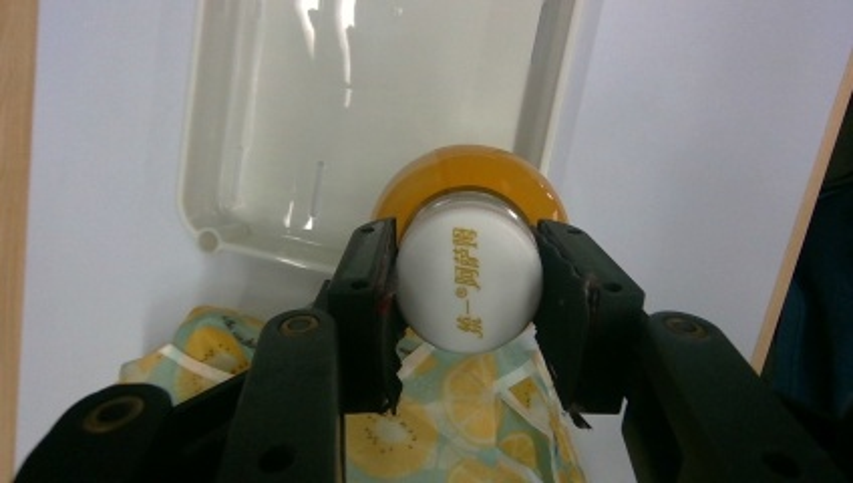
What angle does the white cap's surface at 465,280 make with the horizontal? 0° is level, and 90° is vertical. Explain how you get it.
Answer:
Normal (right, down, forward): x=-0.08, y=0.21, z=-0.98
Up: x=-0.09, y=0.14, z=-0.99
Result: 4°
